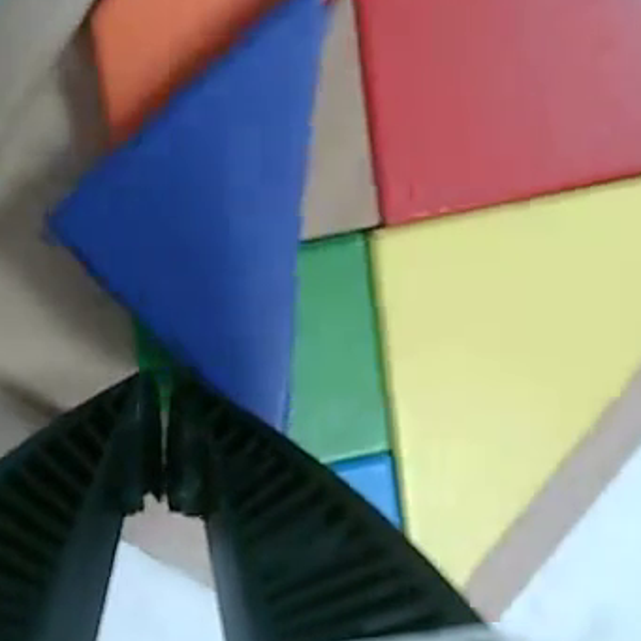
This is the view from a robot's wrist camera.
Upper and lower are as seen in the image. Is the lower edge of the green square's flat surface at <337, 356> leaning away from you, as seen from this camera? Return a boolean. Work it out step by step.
Normal (right, down, forward): x=0.16, y=0.22, z=-0.96
Result: True
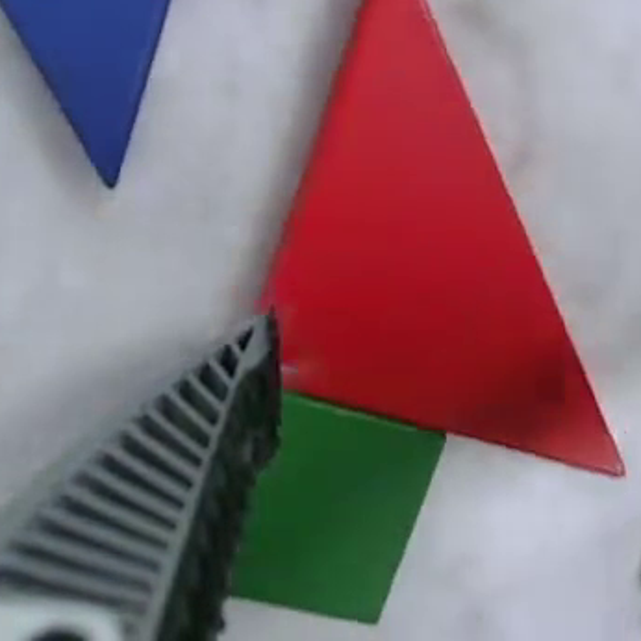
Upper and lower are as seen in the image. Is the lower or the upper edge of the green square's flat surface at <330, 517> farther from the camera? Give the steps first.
Normal (right, down, forward): x=0.19, y=0.37, z=-0.91
Result: Lower
